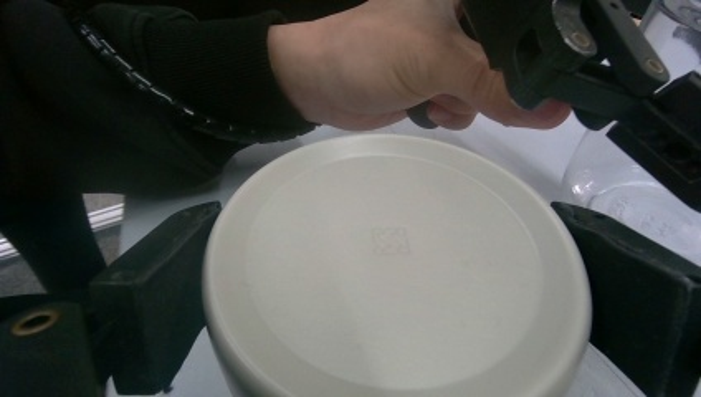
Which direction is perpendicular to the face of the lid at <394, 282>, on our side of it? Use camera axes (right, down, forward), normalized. (0.02, -0.67, -0.74)
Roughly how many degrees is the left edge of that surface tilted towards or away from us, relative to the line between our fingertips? 0°.
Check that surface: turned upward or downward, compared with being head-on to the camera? Up.
